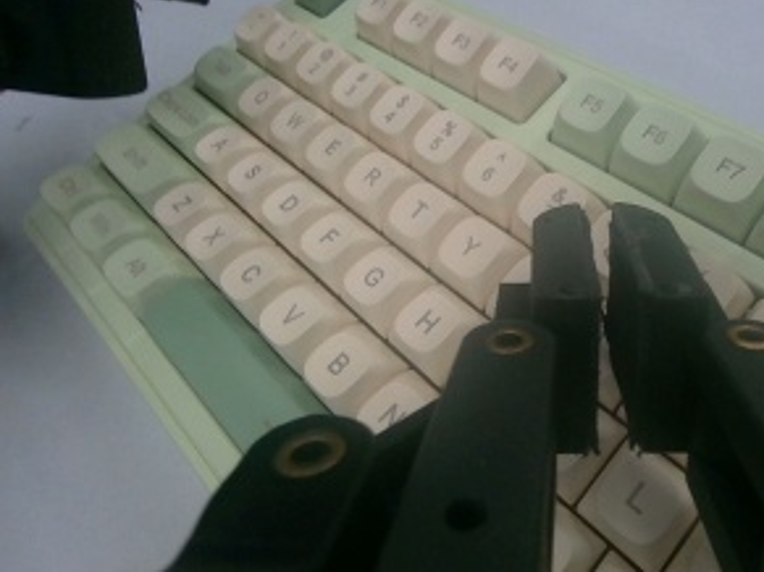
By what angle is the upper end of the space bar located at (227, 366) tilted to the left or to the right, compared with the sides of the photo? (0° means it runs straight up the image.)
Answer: left by 40°
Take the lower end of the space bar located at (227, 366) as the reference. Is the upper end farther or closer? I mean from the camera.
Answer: farther
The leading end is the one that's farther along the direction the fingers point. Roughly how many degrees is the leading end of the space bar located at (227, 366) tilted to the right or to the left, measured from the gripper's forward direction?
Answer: left by 52°
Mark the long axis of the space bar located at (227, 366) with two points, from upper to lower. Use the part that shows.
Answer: (163, 289) and (289, 439)
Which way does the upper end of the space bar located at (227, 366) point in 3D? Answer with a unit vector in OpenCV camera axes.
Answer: x=-0.59, y=-0.52, z=0.62
